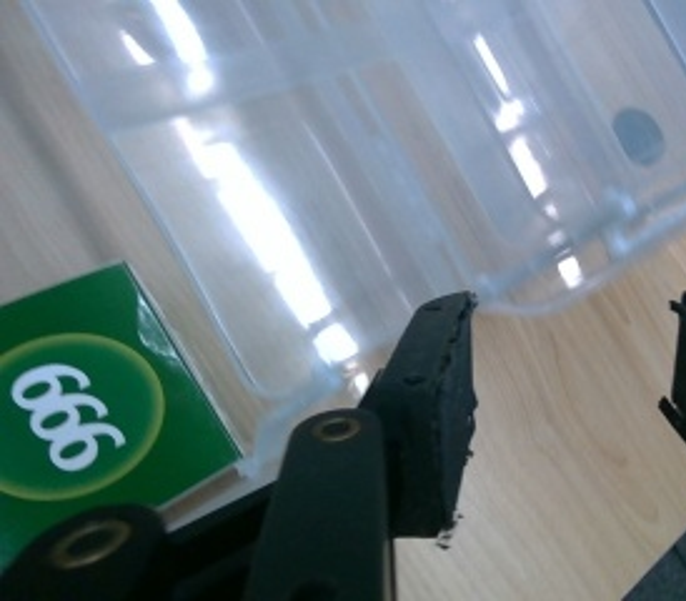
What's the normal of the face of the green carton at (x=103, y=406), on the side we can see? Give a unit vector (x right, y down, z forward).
(0.11, -0.23, -0.97)
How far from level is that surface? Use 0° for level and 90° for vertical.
1°
